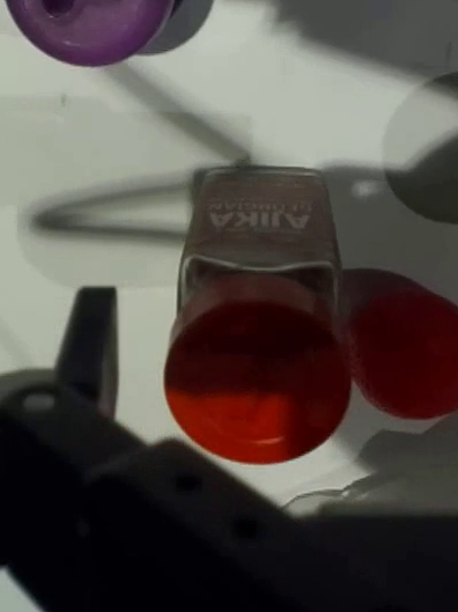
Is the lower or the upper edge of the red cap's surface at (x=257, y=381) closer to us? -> The upper edge
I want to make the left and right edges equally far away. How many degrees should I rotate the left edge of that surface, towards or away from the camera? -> Turn it 2 deg towards the camera
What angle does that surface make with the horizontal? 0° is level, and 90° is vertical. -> 4 deg
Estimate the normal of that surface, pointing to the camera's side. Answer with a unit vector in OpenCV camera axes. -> [-0.07, 0.38, -0.92]
